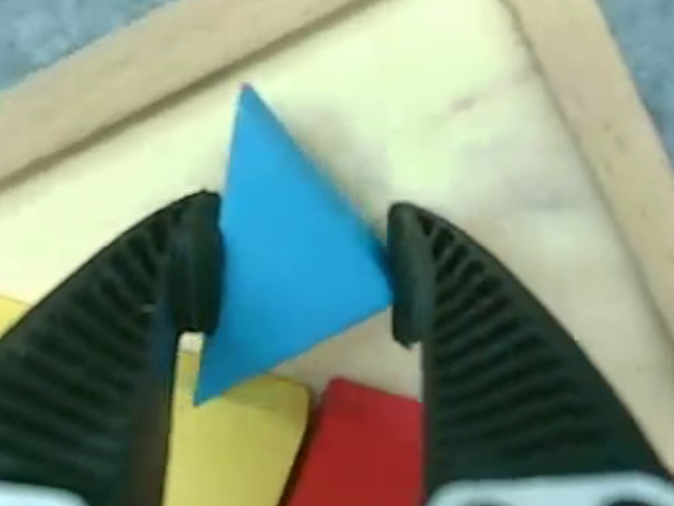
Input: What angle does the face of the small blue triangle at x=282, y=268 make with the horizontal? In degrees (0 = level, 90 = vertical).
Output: 15°
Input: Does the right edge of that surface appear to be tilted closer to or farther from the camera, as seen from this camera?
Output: closer
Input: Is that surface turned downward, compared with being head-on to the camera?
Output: yep
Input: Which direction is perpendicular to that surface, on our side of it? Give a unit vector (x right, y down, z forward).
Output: [-0.08, 0.31, -0.95]
